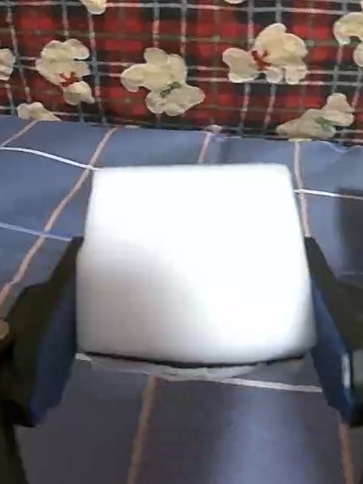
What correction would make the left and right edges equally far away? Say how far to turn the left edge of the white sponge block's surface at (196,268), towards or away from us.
turn it 2° away from us
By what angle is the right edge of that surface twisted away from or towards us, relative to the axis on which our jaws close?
1° away
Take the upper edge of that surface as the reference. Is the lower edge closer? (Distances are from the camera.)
yes
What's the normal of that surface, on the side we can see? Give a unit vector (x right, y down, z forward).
x=0.00, y=-0.42, z=-0.91
